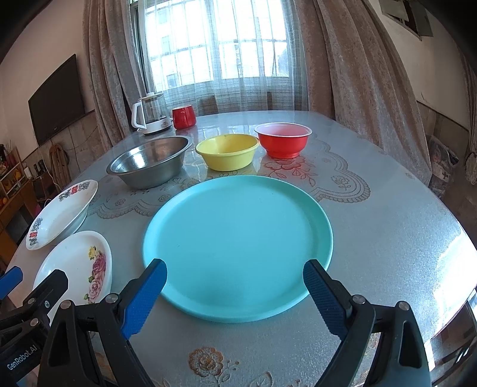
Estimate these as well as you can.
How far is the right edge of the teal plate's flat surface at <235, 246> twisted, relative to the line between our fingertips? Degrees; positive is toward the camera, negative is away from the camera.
6
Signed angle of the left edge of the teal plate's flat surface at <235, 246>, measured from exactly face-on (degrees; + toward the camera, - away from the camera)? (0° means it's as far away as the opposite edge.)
-7
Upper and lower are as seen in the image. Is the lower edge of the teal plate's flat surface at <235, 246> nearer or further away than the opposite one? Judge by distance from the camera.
Nearer.
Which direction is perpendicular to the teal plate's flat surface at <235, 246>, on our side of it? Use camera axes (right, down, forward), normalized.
x=-0.08, y=-0.82, z=-0.57
